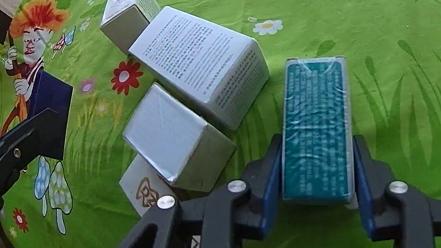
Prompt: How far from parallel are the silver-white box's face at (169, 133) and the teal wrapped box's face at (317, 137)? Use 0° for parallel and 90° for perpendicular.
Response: 4 degrees

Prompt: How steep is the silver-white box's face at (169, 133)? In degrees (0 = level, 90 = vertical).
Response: 0 degrees

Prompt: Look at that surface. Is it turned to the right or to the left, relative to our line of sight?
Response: to the left

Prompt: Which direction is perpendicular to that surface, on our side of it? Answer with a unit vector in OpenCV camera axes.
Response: [-0.39, -0.29, -0.88]

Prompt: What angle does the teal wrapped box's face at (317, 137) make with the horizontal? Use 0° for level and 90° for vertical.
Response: 4 degrees

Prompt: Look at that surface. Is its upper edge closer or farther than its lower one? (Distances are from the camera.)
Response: farther

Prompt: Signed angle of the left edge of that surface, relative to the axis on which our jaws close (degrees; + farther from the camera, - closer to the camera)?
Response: 5

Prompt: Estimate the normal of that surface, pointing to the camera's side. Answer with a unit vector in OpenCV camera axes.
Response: [-0.44, -0.32, -0.84]

